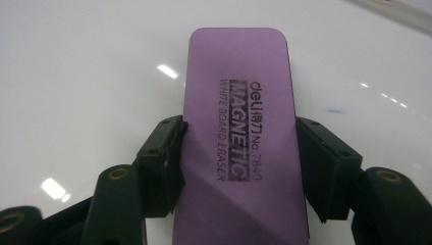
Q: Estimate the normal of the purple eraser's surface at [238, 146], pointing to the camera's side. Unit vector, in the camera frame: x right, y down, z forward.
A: [-0.04, -0.29, -0.96]
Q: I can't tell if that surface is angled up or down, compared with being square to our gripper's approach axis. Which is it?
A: Up
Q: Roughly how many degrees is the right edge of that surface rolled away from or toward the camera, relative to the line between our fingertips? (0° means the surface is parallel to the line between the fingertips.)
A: Toward by 3°
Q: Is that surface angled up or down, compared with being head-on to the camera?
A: Up
